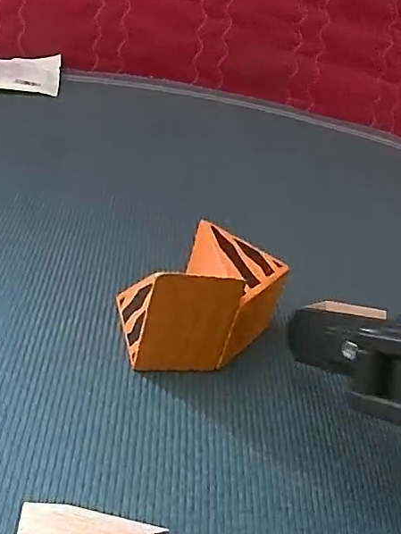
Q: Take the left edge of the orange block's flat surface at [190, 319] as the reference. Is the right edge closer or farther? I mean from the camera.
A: Farther
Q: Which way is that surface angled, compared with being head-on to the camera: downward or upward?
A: Downward
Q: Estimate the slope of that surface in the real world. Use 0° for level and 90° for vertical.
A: 89 degrees
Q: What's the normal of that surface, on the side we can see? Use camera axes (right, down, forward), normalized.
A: [0.31, 0.54, -0.78]
